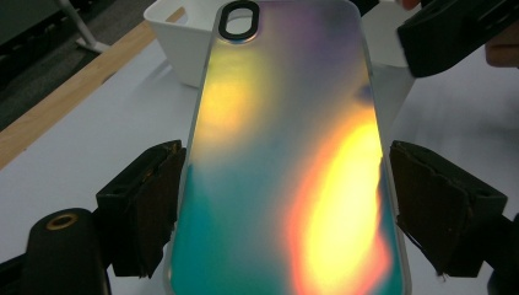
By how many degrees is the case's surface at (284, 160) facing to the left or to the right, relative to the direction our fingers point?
0°
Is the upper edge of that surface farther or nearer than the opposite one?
farther
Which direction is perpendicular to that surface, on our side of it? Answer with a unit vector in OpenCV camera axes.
[0.00, -0.44, -0.90]
